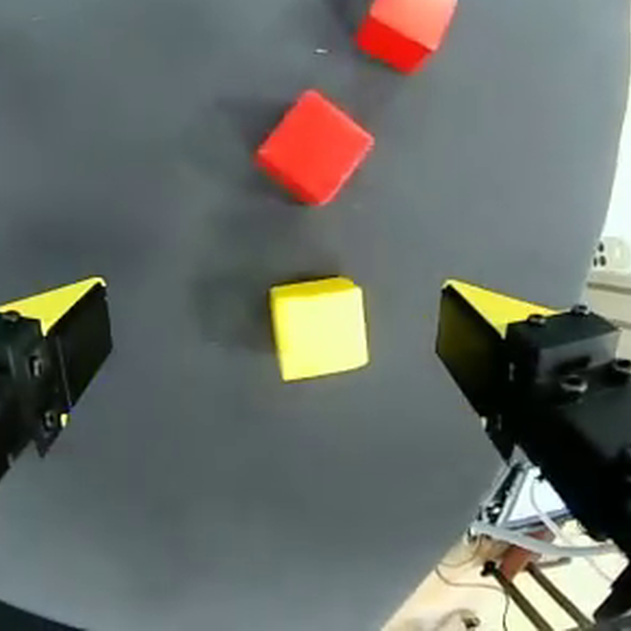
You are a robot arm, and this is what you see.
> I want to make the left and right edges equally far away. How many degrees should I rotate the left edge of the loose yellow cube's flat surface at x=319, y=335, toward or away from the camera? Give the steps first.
Normal (right, down, forward): (0.15, 0.19, -0.97)
Result: Turn it 10 deg away from the camera
